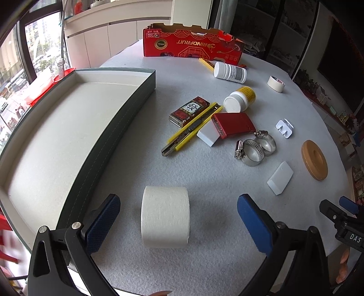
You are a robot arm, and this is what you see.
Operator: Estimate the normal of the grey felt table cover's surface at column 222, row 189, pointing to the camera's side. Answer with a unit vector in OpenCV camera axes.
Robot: x=0.11, y=-0.57, z=-0.82
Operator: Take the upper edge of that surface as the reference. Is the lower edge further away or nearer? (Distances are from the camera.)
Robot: Nearer
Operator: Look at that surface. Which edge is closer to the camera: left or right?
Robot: The left edge
